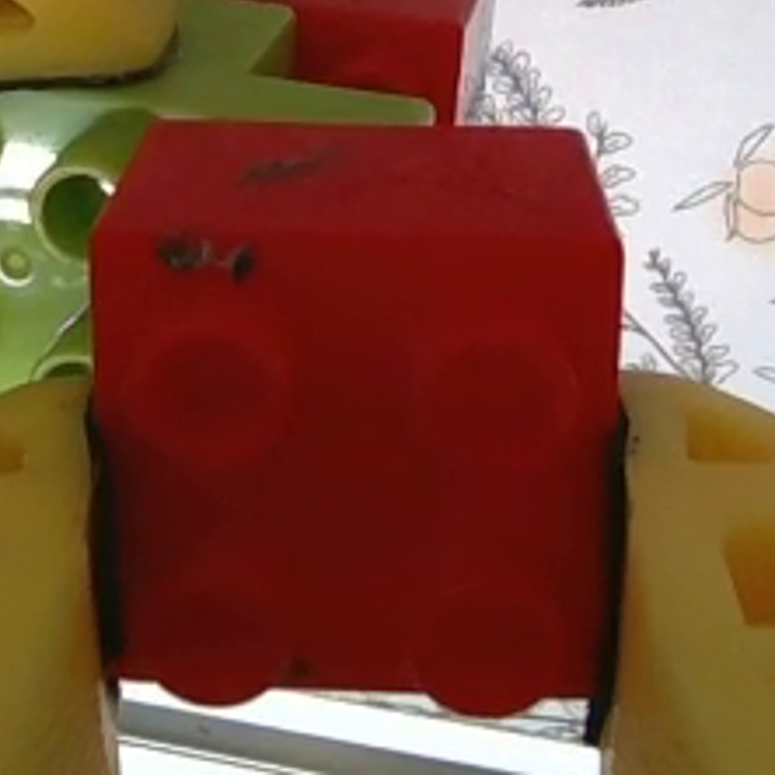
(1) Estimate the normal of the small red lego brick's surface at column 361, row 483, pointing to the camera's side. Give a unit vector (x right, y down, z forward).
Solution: x=-0.03, y=0.45, z=-0.89
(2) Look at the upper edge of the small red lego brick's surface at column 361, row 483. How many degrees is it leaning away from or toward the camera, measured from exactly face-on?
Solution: 30° toward.
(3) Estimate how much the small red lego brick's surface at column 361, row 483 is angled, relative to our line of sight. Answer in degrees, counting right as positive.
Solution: -3
